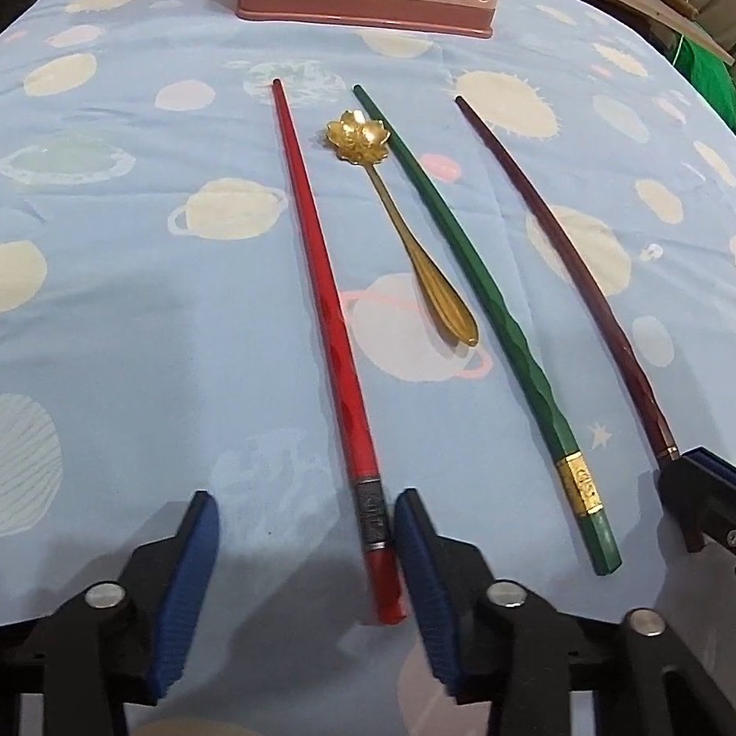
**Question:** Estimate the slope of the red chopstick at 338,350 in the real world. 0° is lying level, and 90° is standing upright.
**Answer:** 0 degrees

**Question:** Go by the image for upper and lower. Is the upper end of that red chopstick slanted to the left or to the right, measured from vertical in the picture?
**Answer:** to the left

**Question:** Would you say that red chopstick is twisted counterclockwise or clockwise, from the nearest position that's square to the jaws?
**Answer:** counterclockwise

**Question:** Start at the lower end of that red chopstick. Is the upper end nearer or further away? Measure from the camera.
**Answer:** further away

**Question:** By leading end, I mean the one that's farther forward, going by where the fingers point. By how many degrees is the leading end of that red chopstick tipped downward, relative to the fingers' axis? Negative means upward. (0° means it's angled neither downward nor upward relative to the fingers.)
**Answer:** -48

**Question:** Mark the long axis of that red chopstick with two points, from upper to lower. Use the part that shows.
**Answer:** 275,79 and 392,624

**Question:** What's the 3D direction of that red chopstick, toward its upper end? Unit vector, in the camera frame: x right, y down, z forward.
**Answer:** (-0.21, -0.88, 0.42)

